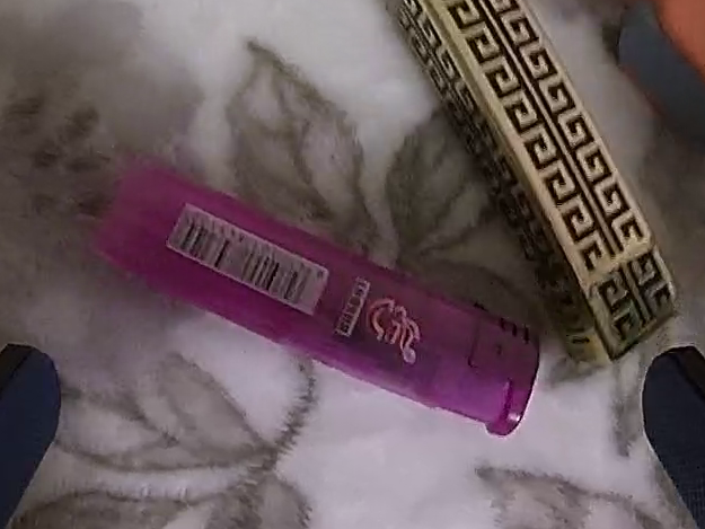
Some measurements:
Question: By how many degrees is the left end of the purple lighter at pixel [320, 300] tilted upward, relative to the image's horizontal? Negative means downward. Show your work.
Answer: Ends: left [111, 200]; right [533, 391]
Result: 24

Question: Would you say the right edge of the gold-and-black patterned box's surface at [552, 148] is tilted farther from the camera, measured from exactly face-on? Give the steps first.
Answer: Normal (right, down, forward): (0.19, -0.11, -0.97)
Result: yep

